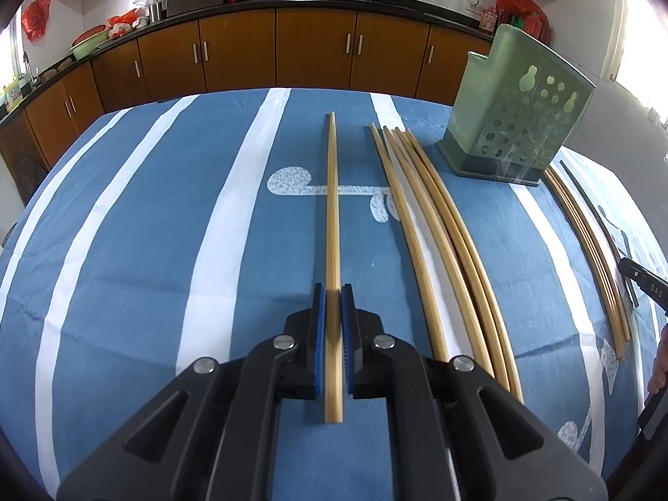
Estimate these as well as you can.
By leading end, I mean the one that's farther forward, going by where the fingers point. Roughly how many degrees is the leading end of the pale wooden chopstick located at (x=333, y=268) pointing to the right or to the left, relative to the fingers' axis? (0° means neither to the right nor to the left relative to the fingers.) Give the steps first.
Ends: upper (x=332, y=111); lower (x=334, y=423)
Axis, lower to upper (right, down, forward): x=-0.01, y=-0.82, z=0.58
Fingers: x=-0.02, y=-0.34, z=0.94
Result: 0°
